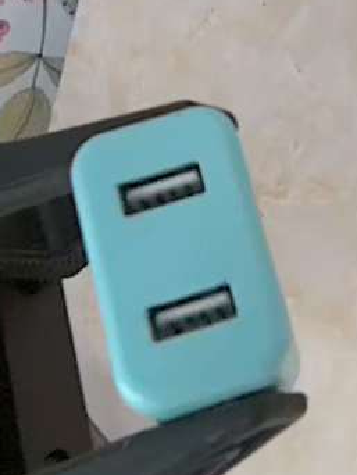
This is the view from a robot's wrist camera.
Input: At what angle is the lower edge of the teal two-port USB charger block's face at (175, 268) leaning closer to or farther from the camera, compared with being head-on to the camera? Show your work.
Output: Normal (right, down, forward): (-0.16, -0.24, -0.96)
Result: 13 deg closer.
